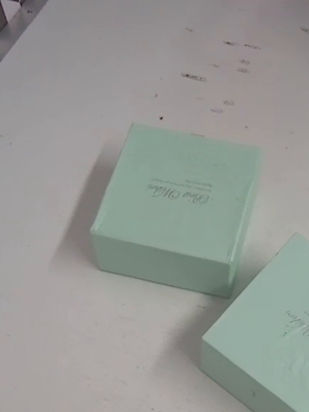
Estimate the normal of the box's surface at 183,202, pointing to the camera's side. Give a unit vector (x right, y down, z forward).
[-0.03, -0.65, -0.76]
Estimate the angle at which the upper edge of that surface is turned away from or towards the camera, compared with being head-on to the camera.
41 degrees away
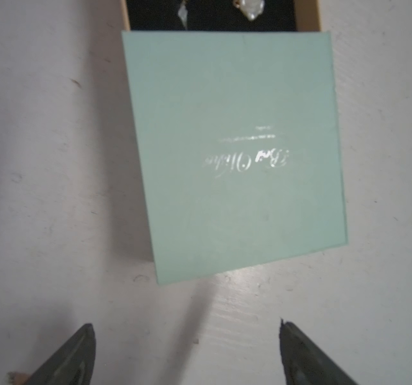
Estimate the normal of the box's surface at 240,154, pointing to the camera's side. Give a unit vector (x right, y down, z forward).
[0.38, 0.04, -0.92]
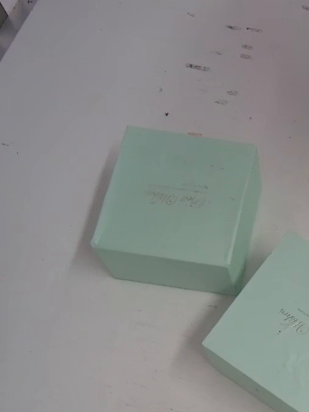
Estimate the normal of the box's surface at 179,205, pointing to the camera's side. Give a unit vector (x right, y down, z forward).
[-0.26, -0.59, -0.76]
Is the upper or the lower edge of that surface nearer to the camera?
Lower
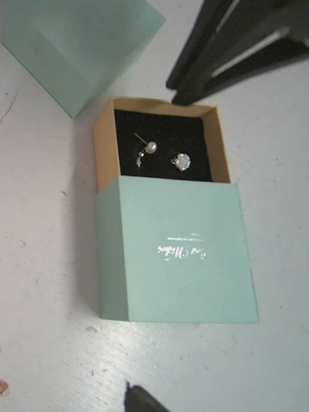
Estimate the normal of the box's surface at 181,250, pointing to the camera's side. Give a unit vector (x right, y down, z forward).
[0.60, -0.28, -0.75]
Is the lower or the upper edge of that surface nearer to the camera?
Lower
